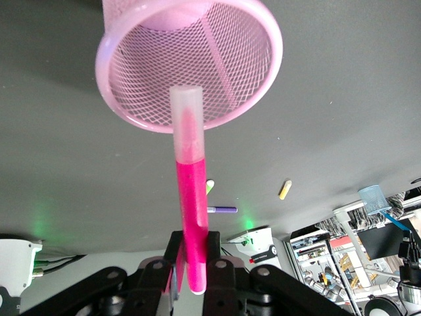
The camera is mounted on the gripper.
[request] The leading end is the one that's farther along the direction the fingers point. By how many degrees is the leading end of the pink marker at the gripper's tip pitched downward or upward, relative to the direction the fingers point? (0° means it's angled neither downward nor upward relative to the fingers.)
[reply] Downward by 72°.
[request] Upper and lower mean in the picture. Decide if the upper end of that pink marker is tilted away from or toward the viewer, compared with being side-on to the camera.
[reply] Toward the viewer.
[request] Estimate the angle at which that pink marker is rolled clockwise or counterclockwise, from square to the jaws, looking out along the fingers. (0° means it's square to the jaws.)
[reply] 0°.
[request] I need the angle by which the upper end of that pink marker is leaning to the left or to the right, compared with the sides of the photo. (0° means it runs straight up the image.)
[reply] To the left by 3°.
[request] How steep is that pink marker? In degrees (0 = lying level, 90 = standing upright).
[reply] 39°.
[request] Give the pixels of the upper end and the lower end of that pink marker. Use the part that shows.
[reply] (186, 85) and (198, 294)
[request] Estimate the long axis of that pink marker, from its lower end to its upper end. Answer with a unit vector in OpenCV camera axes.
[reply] x=-0.02, y=-0.92, z=-0.38
